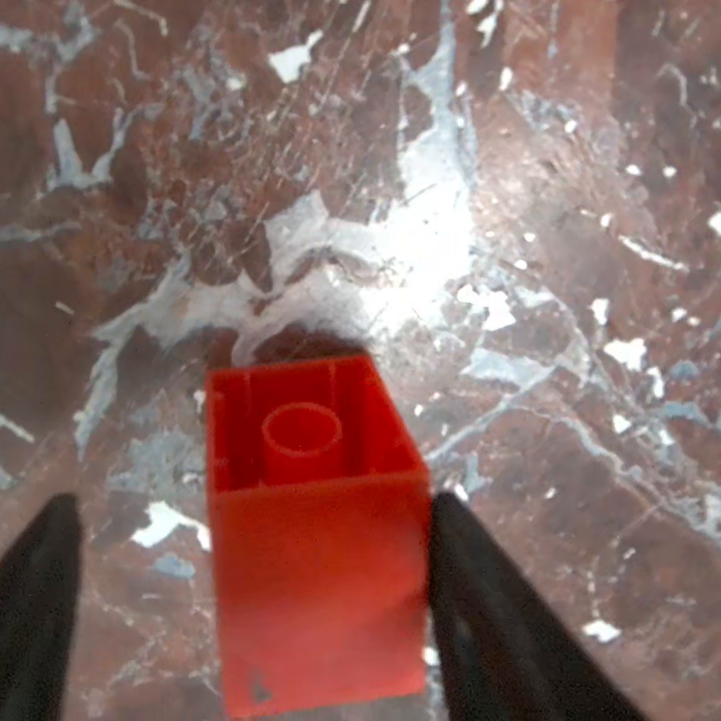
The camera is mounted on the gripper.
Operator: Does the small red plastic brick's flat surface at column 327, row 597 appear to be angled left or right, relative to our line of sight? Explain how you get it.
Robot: Normal (right, down, forward): (0.25, 0.48, -0.84)
Result: right
